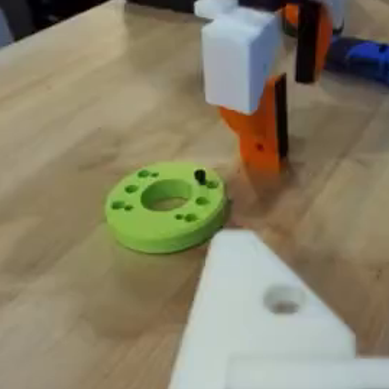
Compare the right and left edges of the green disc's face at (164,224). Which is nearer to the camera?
Right.
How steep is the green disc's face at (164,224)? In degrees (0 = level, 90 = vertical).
1 deg.
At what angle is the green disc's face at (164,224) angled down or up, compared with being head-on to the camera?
Up by 47 deg.
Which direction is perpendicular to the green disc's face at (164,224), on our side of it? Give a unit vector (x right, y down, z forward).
[-0.15, -0.75, -0.64]
